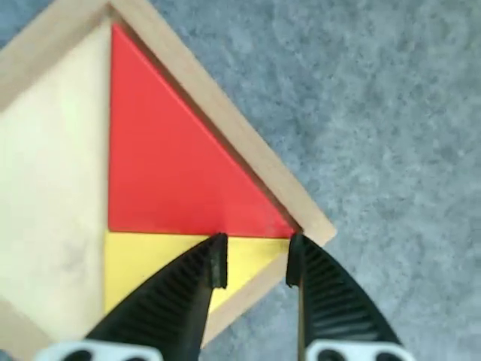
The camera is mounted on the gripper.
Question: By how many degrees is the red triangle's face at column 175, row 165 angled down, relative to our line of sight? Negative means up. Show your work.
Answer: Normal (right, down, forward): x=0.05, y=0.21, z=-0.98
Result: 10

